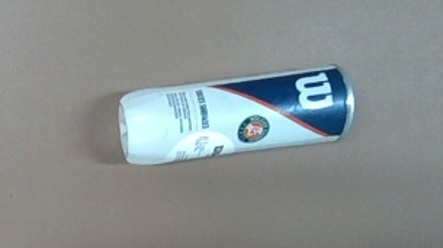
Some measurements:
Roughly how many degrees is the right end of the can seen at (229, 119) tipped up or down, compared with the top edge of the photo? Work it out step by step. Ends: right (354, 101); left (119, 135)
Result: 8° up.
